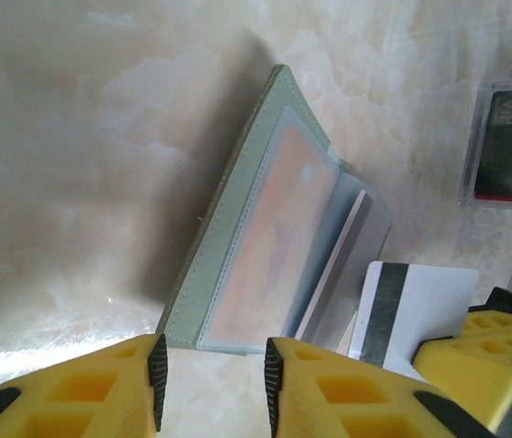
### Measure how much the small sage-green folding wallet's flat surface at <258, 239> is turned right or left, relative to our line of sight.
Right by 53°.

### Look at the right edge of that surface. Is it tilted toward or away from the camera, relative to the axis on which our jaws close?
Away.

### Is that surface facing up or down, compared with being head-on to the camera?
Down.

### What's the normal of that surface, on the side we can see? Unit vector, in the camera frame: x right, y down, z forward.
x=0.78, y=0.20, z=-0.60

